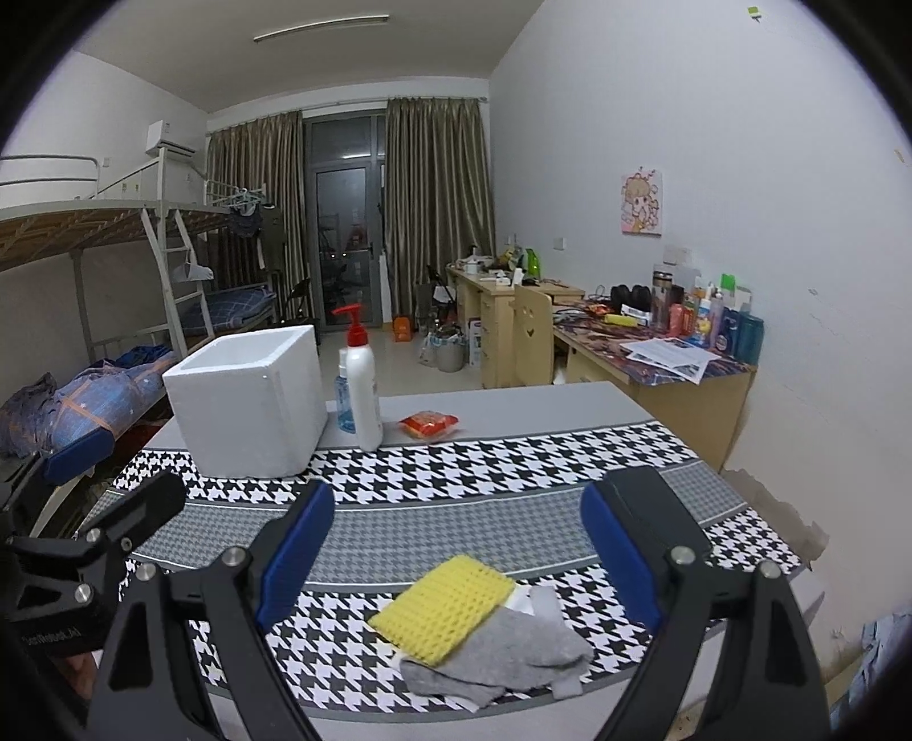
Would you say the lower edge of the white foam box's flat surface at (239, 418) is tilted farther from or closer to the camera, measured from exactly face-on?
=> Farther
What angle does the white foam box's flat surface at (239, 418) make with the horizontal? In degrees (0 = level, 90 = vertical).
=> 88 deg
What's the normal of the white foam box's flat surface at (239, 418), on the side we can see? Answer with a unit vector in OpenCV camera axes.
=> x=0.11, y=0.40, z=-0.91
